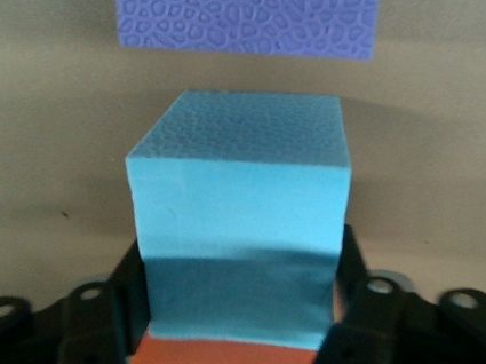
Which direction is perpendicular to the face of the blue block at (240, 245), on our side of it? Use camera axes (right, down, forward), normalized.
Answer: [-0.10, 0.53, -0.84]
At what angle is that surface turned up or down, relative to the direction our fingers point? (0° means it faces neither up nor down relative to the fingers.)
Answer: down by 14°
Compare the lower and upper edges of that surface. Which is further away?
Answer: the lower edge
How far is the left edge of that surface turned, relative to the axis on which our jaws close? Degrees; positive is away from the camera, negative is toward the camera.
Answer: 3
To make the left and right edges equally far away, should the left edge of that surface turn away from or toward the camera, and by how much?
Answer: turn it toward the camera by 8°
